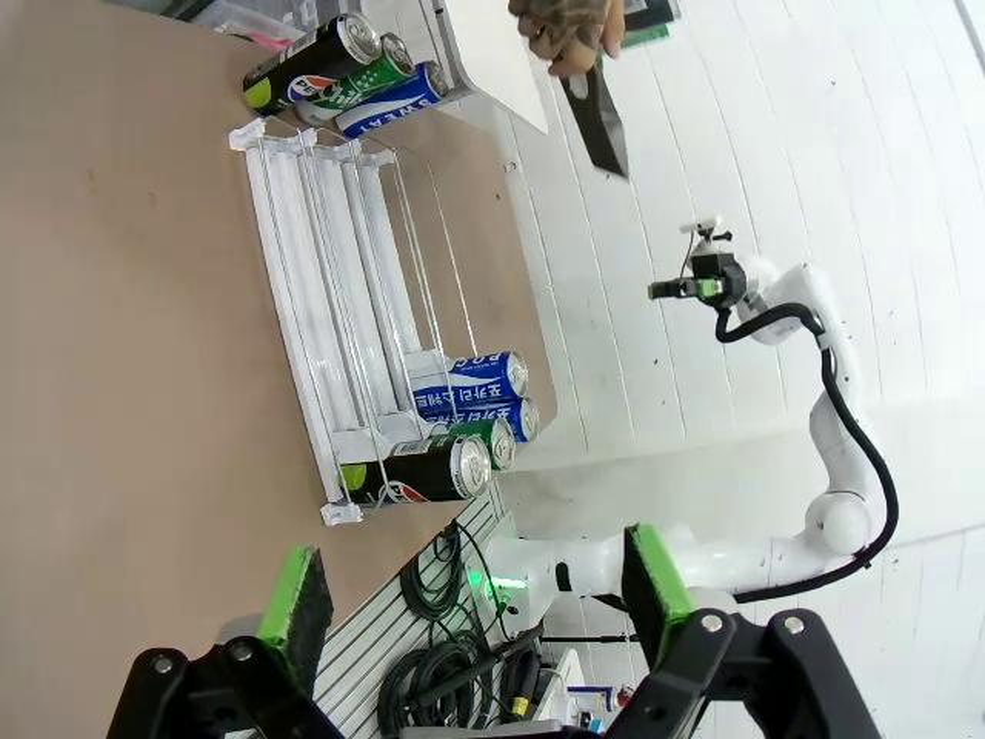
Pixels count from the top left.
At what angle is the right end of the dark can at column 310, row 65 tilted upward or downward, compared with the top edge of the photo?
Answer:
30 degrees up
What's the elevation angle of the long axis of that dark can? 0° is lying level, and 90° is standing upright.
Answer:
88 degrees
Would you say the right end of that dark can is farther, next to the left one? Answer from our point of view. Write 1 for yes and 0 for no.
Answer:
0
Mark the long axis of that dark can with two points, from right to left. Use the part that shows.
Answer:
column 375, row 31 and column 248, row 103
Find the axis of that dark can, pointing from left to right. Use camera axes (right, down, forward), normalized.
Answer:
(0.90, -0.17, -0.40)
